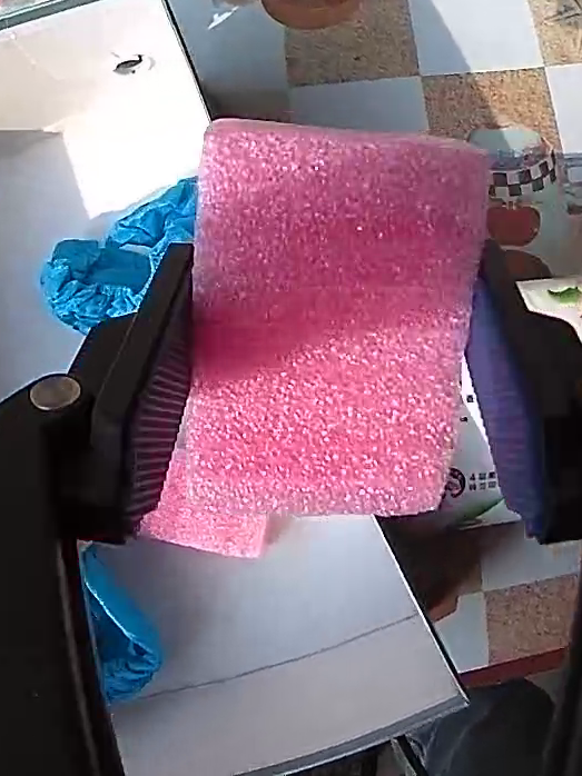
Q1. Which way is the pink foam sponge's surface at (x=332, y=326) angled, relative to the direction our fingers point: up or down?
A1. up

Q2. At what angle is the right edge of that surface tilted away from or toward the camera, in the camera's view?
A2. 8° away from the camera

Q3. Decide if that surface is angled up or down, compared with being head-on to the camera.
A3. down

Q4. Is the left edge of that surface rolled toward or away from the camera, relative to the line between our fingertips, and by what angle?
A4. 6° toward the camera

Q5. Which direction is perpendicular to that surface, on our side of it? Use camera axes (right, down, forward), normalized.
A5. (0.07, 0.41, -0.91)

